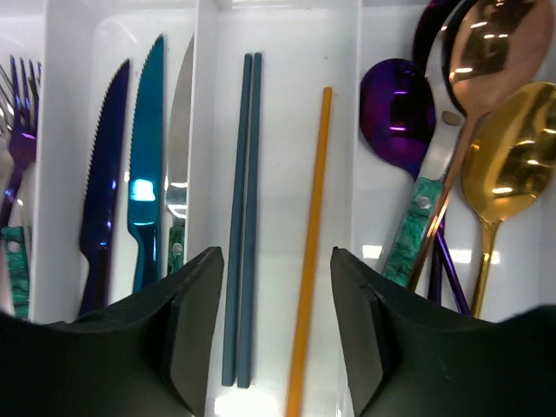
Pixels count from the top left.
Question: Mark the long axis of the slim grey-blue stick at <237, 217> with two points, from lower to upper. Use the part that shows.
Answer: <226, 385> and <248, 54>

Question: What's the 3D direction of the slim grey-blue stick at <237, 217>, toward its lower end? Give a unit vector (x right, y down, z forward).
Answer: [-0.06, 1.00, -0.01]

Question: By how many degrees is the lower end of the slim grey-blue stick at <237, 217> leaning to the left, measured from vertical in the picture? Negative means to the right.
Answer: 4

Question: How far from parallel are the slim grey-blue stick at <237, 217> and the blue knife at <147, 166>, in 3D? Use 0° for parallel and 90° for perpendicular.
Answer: 3 deg

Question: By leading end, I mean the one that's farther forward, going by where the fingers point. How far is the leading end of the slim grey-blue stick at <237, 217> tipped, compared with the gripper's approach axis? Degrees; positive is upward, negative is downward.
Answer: 40

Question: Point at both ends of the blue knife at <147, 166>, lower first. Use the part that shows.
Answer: <145, 290> and <151, 33>

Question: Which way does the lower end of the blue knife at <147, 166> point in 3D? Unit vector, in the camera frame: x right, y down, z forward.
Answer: [-0.01, 1.00, -0.01]

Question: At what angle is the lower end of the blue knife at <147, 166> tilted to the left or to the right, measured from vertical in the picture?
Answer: 1 deg to the left

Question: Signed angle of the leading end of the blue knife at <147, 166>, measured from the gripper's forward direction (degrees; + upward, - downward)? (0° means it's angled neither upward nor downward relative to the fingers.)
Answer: 40

